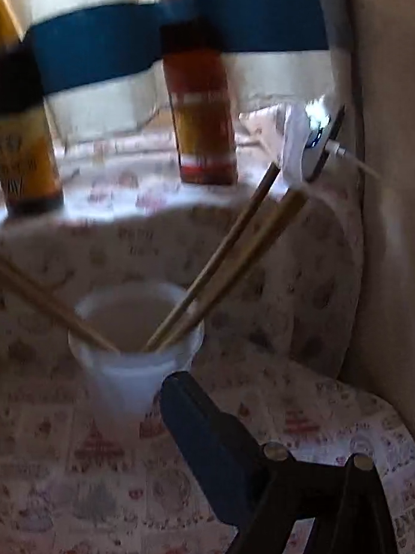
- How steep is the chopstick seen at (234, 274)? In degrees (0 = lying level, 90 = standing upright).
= 53 deg.
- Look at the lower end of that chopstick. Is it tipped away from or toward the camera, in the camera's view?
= Away.
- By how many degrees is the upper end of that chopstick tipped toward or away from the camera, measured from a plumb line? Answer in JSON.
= {"direction": "toward", "degrees": 4}
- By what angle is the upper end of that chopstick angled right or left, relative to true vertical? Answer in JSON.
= {"direction": "right", "degrees": 37}
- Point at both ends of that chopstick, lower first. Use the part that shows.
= (158, 352) and (301, 190)
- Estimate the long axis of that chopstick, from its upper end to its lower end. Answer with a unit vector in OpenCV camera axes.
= [-0.60, 0.65, 0.46]
